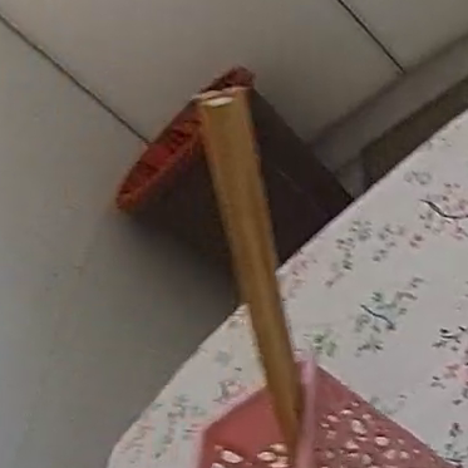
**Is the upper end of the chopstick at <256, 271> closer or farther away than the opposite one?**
closer

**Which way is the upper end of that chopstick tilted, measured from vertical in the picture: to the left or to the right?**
left

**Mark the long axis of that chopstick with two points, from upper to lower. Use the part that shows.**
<220, 91> and <301, 450>

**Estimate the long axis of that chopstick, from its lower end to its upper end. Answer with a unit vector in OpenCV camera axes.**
[-0.23, -0.94, -0.25]

